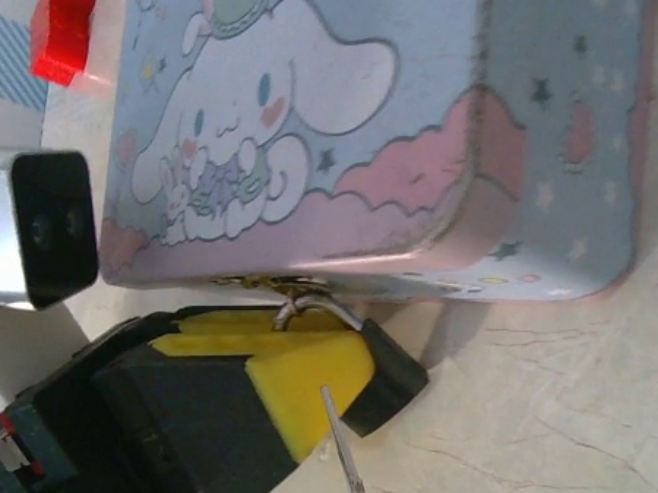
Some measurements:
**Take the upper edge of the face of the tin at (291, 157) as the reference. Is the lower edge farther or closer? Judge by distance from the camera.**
Closer

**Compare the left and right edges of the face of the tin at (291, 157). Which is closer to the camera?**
Right

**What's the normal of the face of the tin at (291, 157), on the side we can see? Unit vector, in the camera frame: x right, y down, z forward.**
[-0.76, -0.18, -0.62]

